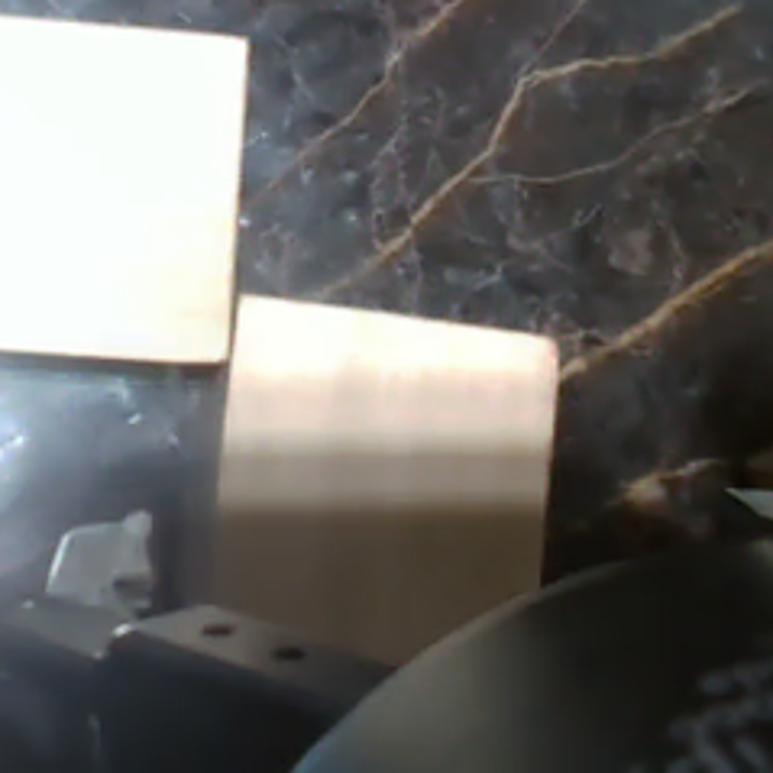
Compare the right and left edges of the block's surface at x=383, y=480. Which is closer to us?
Left.
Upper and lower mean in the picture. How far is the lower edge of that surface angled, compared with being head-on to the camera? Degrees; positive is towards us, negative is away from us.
-4
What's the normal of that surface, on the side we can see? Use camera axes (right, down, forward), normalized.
(0.22, 0.00, -0.97)
